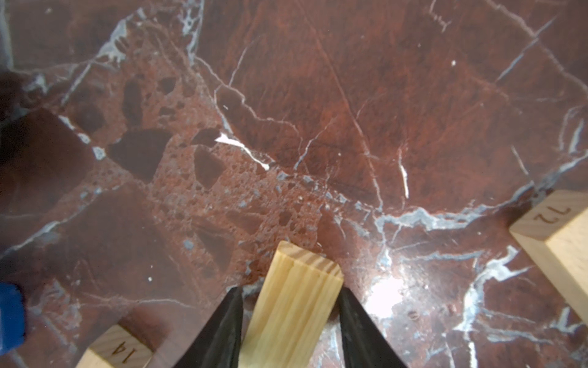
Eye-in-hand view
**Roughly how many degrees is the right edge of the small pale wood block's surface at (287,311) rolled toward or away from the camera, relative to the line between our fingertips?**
1° away

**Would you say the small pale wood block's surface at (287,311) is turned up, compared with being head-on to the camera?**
No

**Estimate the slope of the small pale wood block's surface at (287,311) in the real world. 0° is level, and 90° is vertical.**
6°

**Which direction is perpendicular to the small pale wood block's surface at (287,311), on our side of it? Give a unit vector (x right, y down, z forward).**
(0.03, 0.08, -1.00)

